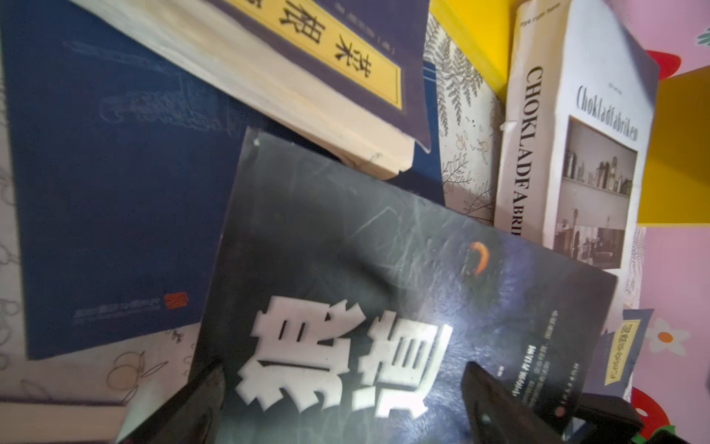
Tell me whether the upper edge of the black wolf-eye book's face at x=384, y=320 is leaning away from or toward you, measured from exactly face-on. toward
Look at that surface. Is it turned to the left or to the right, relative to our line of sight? right
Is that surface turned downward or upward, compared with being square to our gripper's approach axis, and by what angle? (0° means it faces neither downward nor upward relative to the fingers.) 17 degrees up
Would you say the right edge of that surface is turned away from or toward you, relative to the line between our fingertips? away
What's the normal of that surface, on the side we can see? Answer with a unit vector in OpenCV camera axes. x=0.33, y=0.13, z=-0.94
